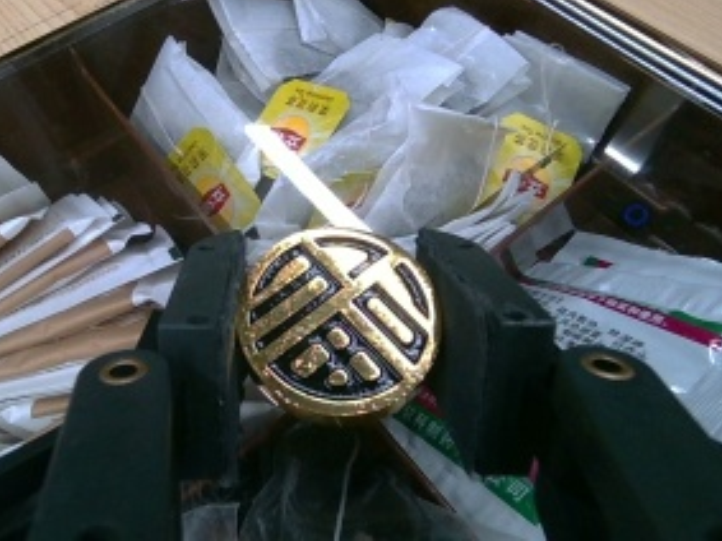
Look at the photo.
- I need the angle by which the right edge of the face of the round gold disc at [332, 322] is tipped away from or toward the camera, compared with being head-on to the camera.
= 0 degrees
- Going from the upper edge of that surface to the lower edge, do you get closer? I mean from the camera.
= yes
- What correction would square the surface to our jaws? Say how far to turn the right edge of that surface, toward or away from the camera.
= turn it 5 degrees away from the camera
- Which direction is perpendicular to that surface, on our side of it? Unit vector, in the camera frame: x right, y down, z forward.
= [0.04, -0.48, -0.87]
